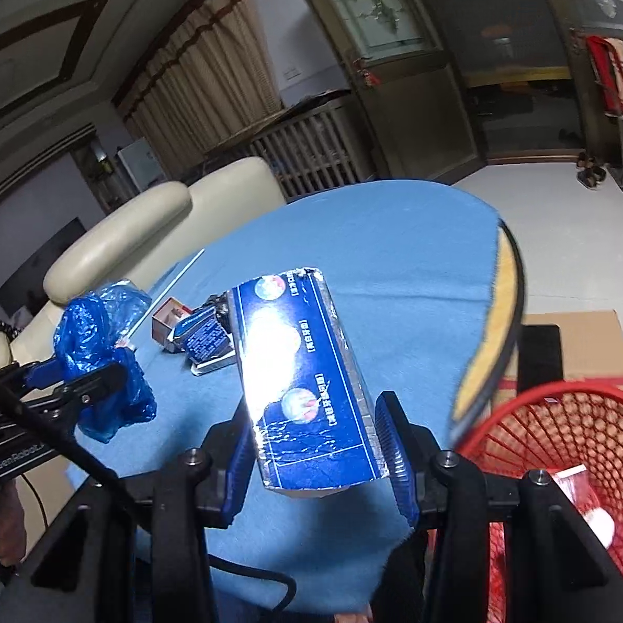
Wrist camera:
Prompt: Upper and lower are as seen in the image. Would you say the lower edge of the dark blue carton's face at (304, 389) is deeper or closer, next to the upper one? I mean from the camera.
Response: closer

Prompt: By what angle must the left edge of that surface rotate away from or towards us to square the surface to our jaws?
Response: turn it 2 degrees towards us

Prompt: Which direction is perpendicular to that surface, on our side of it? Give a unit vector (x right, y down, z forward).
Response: x=-0.04, y=-0.56, z=-0.83

